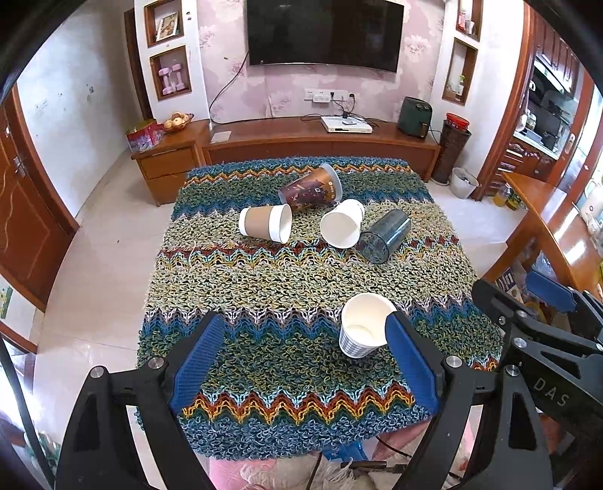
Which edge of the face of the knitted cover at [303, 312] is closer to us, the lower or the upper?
The lower edge.
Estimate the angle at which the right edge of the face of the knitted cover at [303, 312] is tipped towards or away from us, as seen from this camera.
Away from us by 1°.
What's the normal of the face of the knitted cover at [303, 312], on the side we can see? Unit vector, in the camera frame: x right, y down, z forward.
(0.01, -0.63, -0.78)
